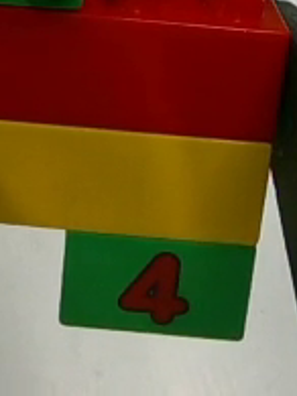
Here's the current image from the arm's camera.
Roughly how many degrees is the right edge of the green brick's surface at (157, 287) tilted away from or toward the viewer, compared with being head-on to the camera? 2 degrees away from the viewer.
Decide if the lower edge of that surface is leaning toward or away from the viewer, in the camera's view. Away from the viewer.
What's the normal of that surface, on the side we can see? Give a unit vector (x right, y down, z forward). [0.02, 0.53, -0.85]
